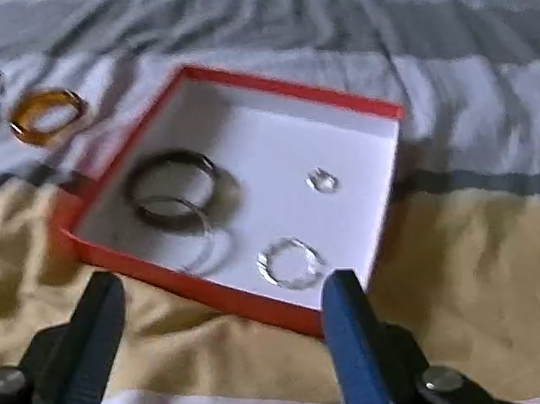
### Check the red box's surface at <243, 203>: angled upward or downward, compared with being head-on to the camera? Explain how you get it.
Normal (right, down, forward): [0.04, -0.62, -0.78]
Result: up

